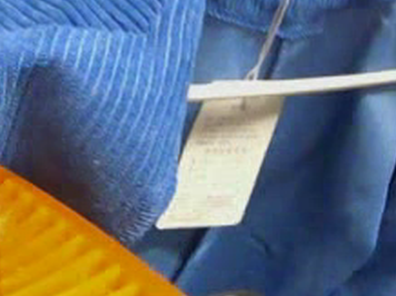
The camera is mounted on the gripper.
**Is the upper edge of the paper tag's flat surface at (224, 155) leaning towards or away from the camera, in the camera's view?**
towards

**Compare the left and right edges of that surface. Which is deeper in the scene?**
right

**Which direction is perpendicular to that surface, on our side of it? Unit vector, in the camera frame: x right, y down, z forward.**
[0.44, 0.56, -0.70]

